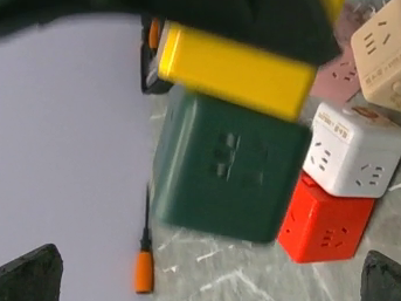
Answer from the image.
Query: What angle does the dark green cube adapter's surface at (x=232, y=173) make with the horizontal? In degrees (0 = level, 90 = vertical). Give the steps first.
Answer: Normal (right, down, forward): (0.13, 0.24, -0.96)
Up: (-0.88, -0.16, -0.45)
Result: 74°
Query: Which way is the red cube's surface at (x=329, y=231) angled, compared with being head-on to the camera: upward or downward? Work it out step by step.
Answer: Normal (right, down, forward): (0.35, 0.41, -0.84)
Result: down
